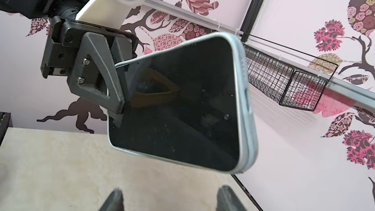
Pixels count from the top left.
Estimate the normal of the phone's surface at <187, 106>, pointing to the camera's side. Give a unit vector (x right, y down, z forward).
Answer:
x=-0.69, y=0.01, z=-0.72
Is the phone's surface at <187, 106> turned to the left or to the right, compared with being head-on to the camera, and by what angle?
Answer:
to the left by 44 degrees
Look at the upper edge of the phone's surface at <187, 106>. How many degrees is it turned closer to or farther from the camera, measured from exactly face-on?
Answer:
closer to the camera by 1 degree
